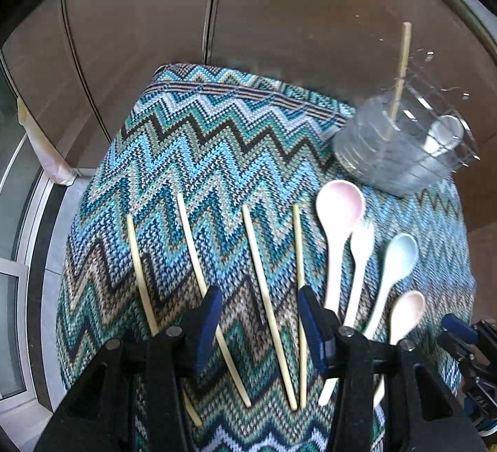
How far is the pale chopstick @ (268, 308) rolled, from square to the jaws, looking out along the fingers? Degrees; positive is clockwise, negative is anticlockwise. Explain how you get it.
Ends: upper (243, 205); lower (295, 409)
Axis, lower to upper (right, down, forward): x=-0.22, y=-0.93, z=0.28
Fingers: x=0.04, y=-0.23, z=0.97
Result: -16
